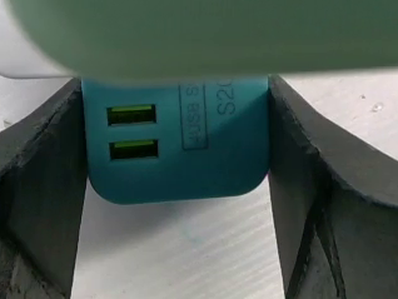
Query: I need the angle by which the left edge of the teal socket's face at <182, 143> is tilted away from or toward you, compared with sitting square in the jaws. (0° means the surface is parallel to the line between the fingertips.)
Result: 6° toward me.
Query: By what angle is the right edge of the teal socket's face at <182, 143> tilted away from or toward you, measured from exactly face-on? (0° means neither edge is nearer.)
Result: 4° away from me.
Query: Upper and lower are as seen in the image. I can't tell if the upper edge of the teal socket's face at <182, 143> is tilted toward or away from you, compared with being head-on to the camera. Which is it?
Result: Toward me.
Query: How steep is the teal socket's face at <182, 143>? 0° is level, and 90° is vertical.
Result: 11°.
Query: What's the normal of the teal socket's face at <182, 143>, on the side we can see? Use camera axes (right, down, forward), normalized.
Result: x=0.10, y=0.21, z=-0.97
